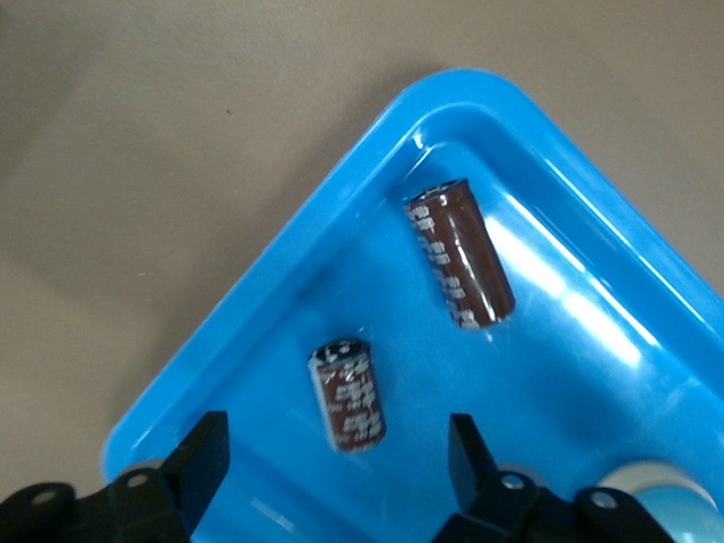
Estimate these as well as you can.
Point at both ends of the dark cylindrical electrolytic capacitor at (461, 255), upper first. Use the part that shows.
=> (436, 186) and (487, 325)
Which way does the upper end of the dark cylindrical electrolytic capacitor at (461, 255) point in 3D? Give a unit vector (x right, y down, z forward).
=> [-0.39, -0.90, -0.22]
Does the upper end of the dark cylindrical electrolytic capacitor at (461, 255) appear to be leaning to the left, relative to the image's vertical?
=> yes
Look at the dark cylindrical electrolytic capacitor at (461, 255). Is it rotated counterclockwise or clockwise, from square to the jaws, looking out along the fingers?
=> CCW
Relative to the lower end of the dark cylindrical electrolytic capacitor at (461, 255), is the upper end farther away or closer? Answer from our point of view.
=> closer
